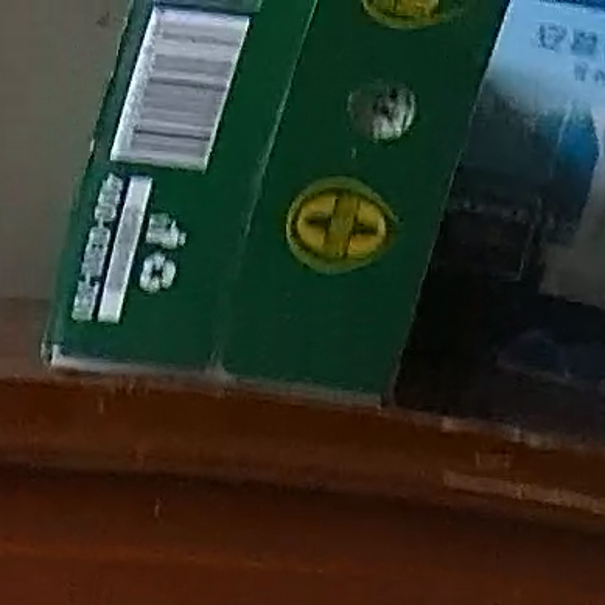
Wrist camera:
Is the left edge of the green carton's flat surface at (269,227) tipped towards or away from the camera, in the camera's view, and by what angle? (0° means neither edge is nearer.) 2 deg towards
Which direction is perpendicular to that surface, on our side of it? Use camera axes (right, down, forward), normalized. [0.07, 0.05, -1.00]
